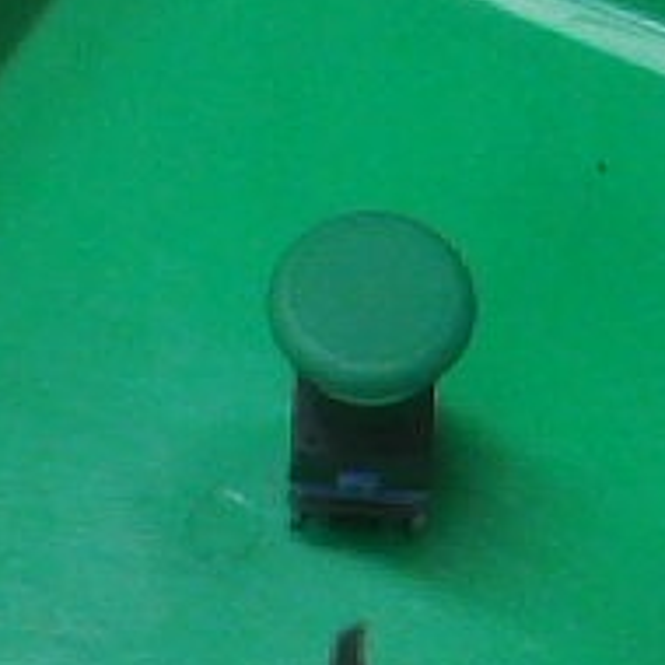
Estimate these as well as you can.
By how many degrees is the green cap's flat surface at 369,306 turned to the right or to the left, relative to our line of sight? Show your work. Normal (right, down, forward): [0.01, -0.49, -0.87]
Result: Right by 2°.
